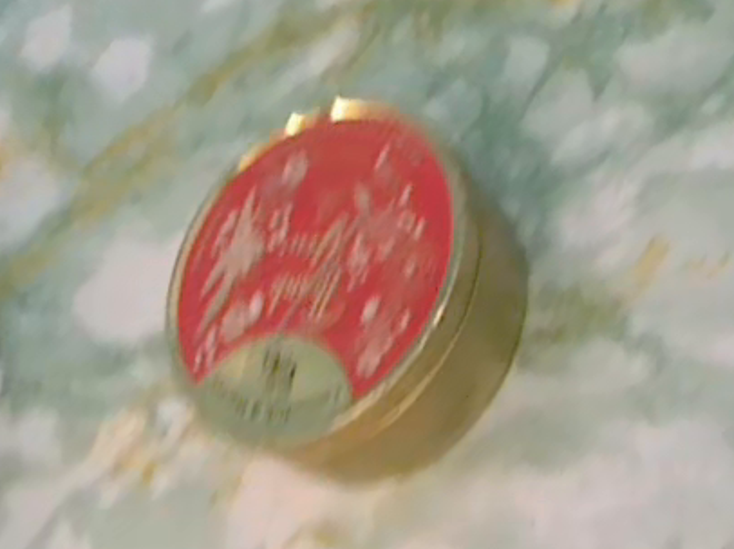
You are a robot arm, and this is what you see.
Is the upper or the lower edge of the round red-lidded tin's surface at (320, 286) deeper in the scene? upper
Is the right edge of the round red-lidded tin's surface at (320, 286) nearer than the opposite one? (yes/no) yes
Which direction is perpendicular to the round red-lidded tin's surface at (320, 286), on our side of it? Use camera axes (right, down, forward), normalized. x=-0.50, y=-0.42, z=-0.76
